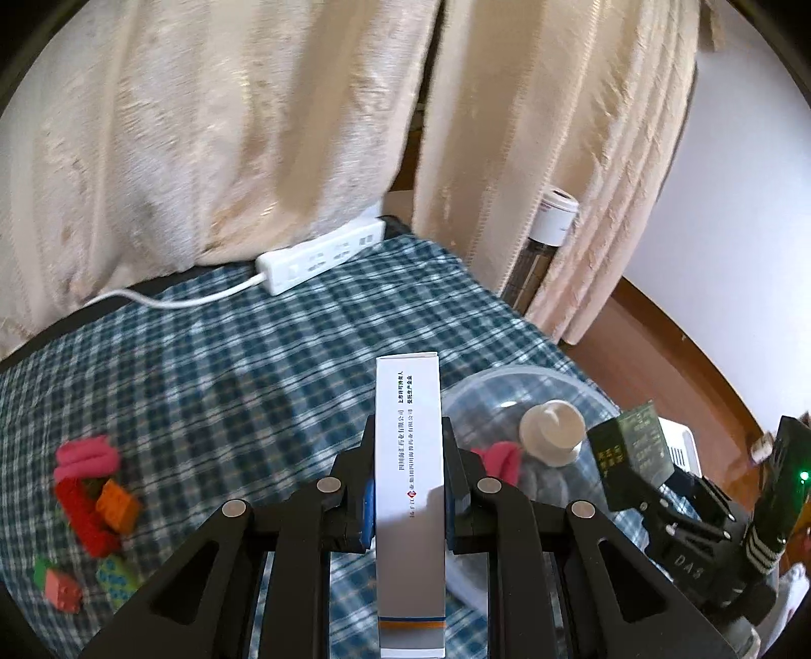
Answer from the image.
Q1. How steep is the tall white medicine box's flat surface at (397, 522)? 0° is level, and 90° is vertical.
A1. 23 degrees

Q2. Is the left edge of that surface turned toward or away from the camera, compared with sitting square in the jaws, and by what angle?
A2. away by 2 degrees

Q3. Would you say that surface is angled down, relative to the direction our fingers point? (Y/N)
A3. N

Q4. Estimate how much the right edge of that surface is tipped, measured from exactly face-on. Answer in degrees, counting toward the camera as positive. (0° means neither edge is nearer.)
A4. 3

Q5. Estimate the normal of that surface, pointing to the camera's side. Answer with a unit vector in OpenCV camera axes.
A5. (-0.02, -0.42, -0.91)

